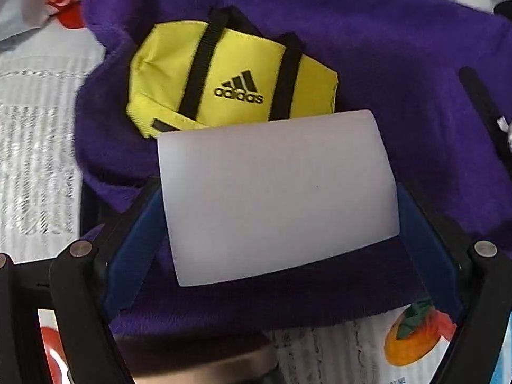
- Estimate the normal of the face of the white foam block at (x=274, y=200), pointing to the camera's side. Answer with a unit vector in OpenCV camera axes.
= x=0.12, y=-0.11, z=-0.99
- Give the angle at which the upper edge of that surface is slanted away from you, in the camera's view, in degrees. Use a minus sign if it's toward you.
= 5
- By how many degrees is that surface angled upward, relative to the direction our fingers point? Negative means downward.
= 39
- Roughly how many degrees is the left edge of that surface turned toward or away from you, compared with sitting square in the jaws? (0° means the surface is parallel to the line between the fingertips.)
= 10° toward
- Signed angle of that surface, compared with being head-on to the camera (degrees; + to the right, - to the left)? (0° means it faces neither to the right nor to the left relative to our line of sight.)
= 10
